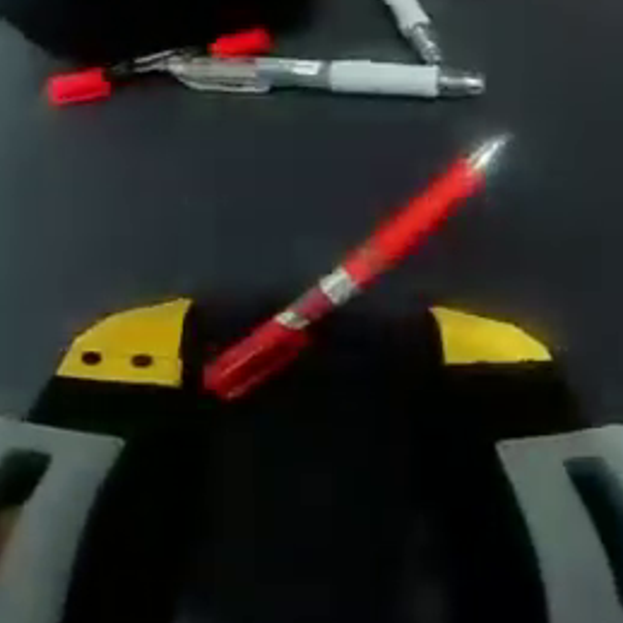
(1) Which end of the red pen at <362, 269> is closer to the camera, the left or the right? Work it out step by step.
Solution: Ends: right <503, 133>; left <209, 390>
Axis, left to right (right, down, forward): [0.72, -0.62, -0.31]
Result: right
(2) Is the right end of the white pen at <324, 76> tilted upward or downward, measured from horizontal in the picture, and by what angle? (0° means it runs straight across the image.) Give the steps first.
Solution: Ends: right <484, 82>; left <164, 71>
Result: 2° down
